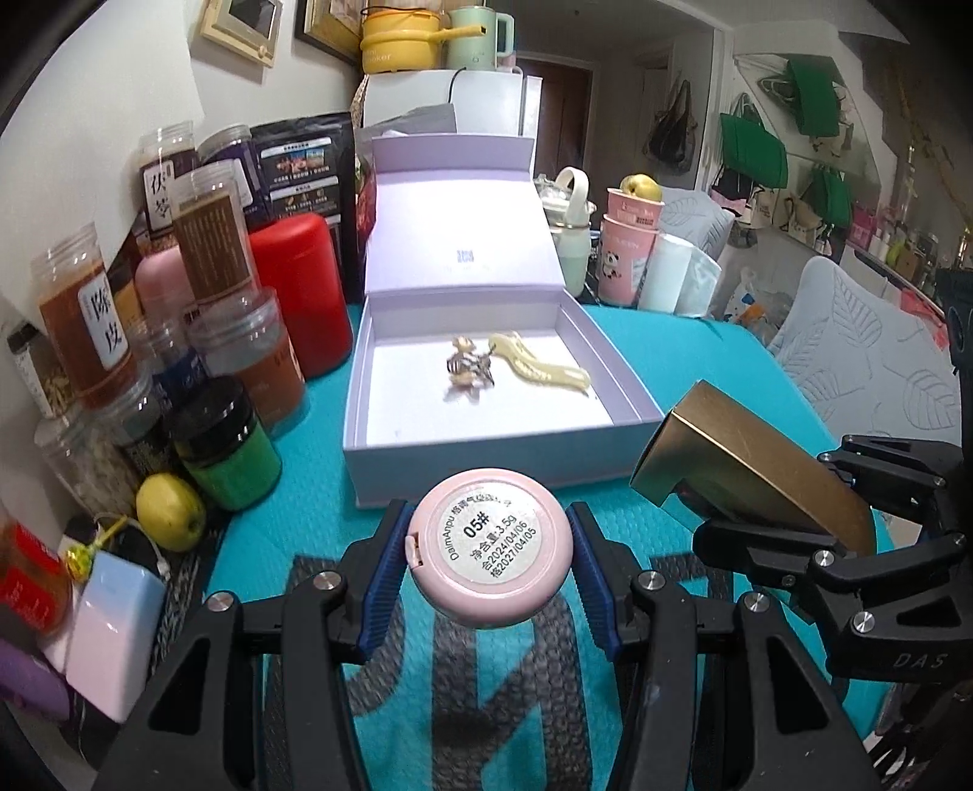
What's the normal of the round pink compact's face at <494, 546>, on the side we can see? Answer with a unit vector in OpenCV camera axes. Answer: (0.01, -0.68, -0.74)
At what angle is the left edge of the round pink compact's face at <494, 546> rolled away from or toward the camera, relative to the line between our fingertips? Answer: 0°.
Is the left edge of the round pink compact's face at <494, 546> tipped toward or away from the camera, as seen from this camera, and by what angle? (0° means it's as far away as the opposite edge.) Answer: 2° toward.
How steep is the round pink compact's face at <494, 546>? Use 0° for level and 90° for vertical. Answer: 9°.
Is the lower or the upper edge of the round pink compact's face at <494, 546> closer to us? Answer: Lower.
